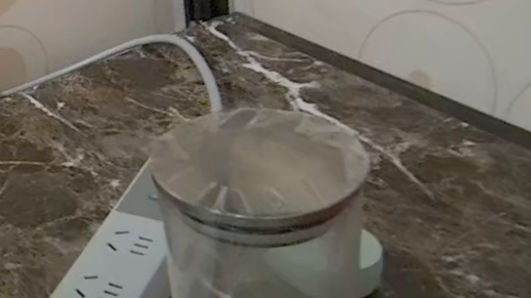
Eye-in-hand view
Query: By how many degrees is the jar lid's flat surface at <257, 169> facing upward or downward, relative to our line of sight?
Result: Up by 53°.
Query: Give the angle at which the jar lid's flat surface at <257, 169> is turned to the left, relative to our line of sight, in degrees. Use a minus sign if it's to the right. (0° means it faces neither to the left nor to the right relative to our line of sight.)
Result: 2
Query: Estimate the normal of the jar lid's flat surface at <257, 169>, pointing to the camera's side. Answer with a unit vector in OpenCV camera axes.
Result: x=-0.02, y=-0.81, z=-0.58
